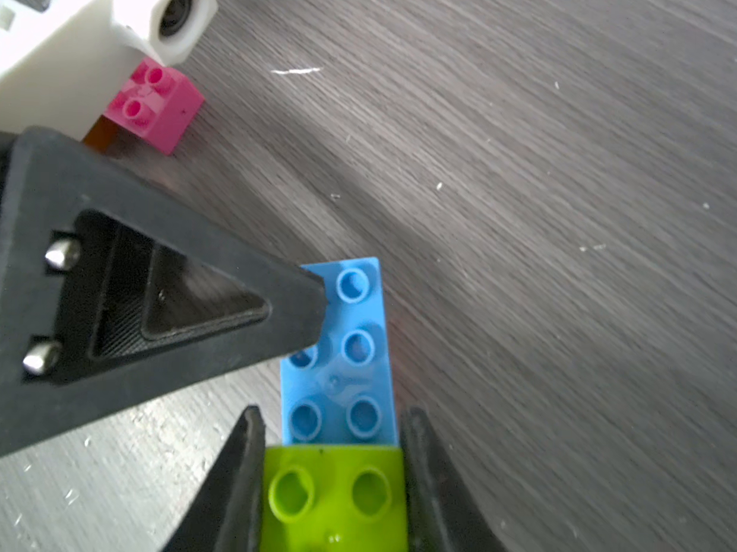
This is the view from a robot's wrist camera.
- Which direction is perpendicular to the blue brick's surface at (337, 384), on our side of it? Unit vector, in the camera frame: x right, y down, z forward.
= (0.09, -0.10, -0.99)
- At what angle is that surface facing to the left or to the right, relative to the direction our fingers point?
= To the right by 3 degrees
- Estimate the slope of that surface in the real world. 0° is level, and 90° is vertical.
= 11 degrees
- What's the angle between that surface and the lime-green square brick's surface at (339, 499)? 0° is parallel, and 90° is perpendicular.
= 7 degrees
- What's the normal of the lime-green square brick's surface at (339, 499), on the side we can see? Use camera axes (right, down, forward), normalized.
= (-0.03, -0.15, -0.99)
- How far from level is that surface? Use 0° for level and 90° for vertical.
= 5 degrees
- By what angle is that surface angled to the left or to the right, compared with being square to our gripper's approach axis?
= To the left by 6 degrees
